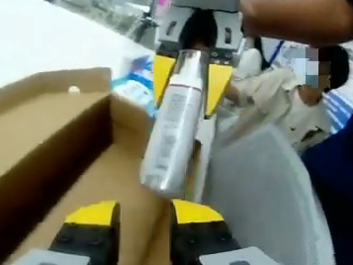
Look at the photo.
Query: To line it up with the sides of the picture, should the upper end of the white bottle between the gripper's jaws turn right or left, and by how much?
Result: Turn it 15 degrees left
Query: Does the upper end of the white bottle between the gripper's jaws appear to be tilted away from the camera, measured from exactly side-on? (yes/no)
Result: Yes
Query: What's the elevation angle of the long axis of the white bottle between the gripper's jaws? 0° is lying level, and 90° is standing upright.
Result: 33 degrees
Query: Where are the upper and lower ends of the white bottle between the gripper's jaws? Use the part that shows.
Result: column 195, row 50 and column 156, row 194
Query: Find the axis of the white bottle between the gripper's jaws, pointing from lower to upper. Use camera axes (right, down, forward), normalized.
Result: [0.24, -0.89, 0.40]
